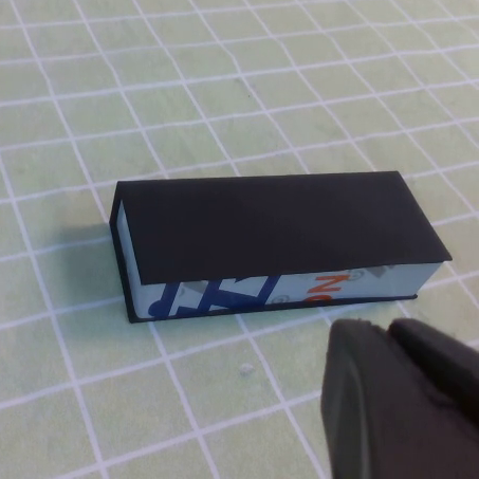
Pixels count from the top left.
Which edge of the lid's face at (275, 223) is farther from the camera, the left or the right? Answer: the right edge
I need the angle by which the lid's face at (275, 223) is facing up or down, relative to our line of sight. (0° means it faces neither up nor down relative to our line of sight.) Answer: 40 deg up
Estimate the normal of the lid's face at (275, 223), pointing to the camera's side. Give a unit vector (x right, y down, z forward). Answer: (0.26, -0.60, -0.76)
